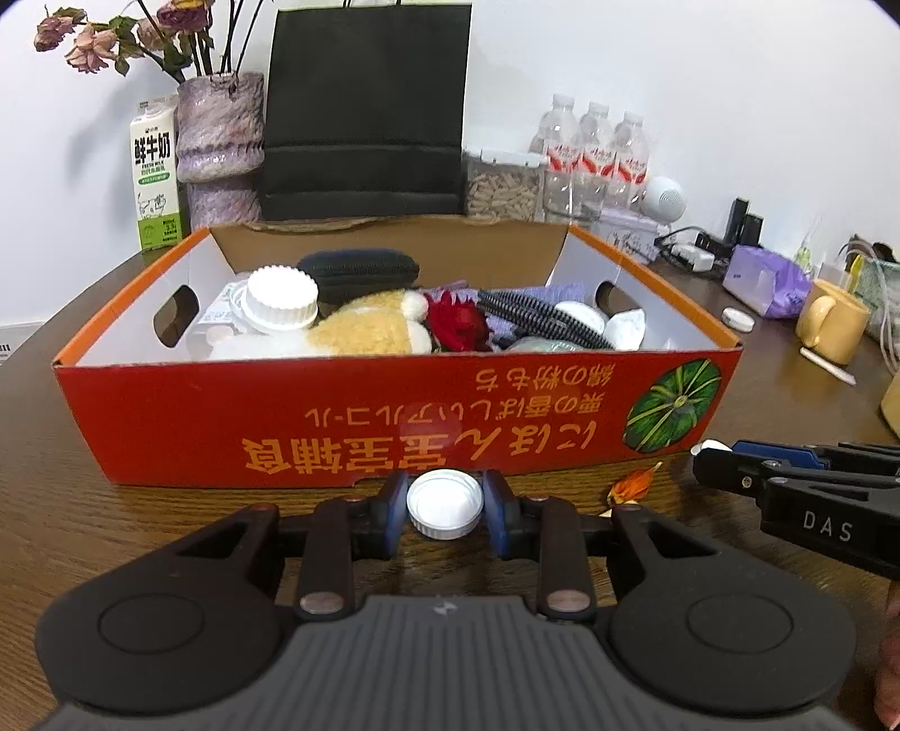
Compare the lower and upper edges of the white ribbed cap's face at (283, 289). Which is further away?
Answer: Upper.
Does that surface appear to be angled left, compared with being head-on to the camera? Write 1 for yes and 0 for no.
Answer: 0
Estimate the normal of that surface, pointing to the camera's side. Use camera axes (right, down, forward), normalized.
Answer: x=0.40, y=-0.66, z=-0.64
